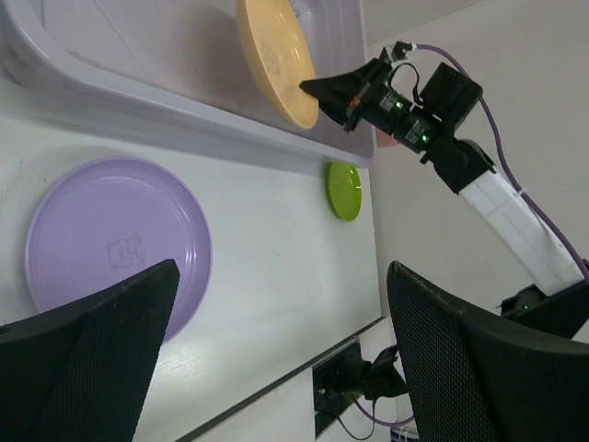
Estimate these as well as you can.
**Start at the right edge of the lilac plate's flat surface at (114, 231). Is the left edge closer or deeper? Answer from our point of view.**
closer

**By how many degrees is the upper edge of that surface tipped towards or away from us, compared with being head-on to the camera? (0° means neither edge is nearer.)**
5° away from us

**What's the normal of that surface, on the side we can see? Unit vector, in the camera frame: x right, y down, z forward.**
[0.82, -0.10, -0.57]

